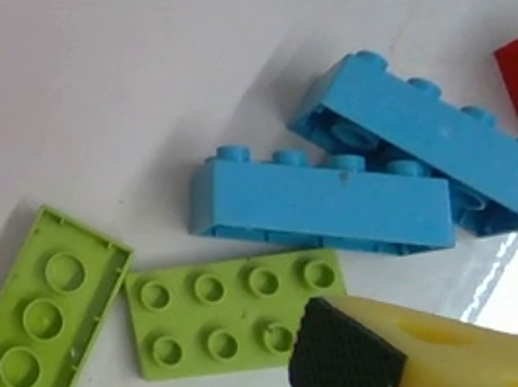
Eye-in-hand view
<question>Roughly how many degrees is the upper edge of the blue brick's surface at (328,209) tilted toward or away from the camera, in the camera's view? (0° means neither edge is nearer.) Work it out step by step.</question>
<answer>Normal (right, down, forward): x=0.28, y=-0.13, z=-0.95
Result: Away from the camera by 7°</answer>
